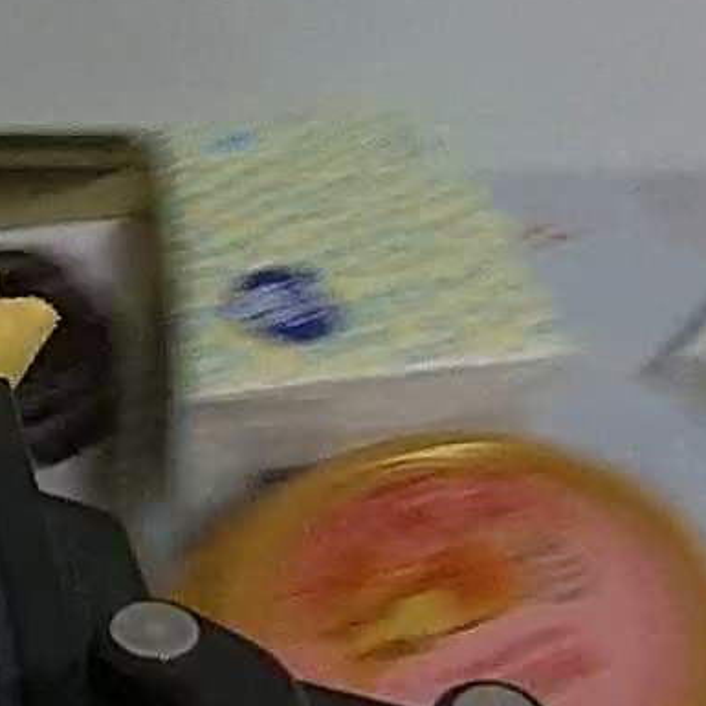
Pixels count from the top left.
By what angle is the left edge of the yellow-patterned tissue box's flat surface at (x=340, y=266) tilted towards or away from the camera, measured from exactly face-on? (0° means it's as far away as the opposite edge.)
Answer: Towards the camera by 6 degrees.
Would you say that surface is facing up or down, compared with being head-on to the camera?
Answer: Up.
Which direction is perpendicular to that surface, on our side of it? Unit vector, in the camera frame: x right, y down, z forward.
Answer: [0.08, -0.77, -0.63]
